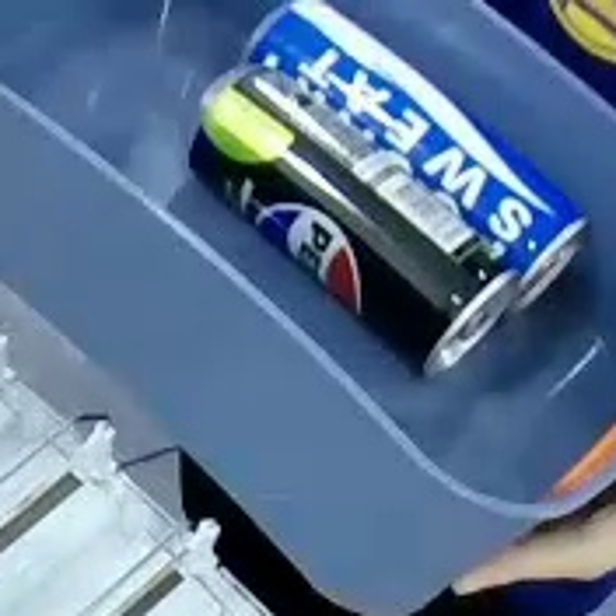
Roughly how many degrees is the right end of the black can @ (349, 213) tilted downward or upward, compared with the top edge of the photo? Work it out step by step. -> Ends: right (487, 334); left (204, 100)
Result: down by 40°
